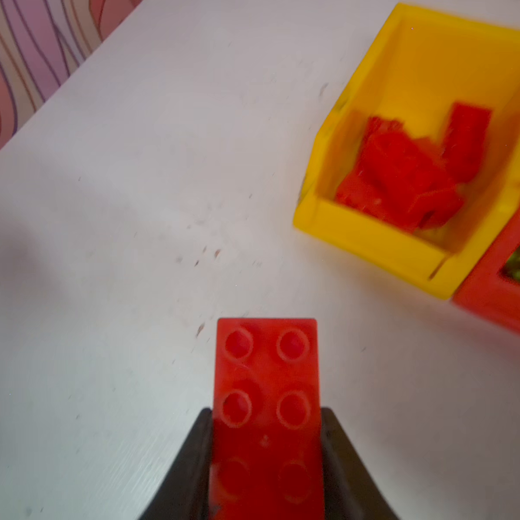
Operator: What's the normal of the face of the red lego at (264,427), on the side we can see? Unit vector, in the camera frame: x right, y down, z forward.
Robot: (-0.08, -0.30, -0.95)
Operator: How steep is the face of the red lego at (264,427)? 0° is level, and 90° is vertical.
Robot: 5 degrees
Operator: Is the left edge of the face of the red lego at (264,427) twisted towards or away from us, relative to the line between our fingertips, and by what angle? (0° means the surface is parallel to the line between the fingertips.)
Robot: Away by 5 degrees
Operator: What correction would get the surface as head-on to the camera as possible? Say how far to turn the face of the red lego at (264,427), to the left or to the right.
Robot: Turn it right by 4 degrees
